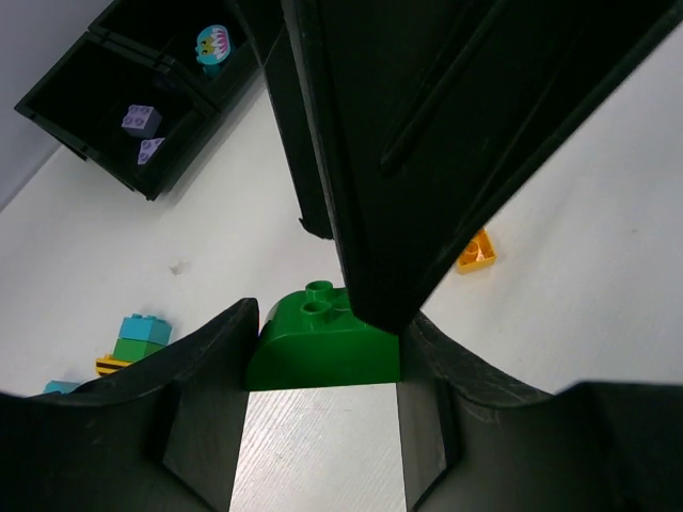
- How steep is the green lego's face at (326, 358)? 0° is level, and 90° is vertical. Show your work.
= Normal (right, down, forward): (-0.01, 0.26, -0.97)
Up: (-0.19, -0.35, -0.92)
Result: 37 deg.
